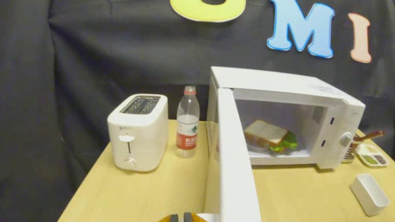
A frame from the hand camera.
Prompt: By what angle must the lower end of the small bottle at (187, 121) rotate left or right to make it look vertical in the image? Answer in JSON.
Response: {"turn": "right", "degrees": 4}

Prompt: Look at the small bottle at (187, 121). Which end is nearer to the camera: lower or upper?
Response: Upper

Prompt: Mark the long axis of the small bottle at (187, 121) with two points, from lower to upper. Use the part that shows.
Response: (185, 157) and (190, 85)

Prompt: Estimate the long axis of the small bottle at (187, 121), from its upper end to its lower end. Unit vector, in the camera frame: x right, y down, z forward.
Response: [-0.06, 0.98, 0.17]

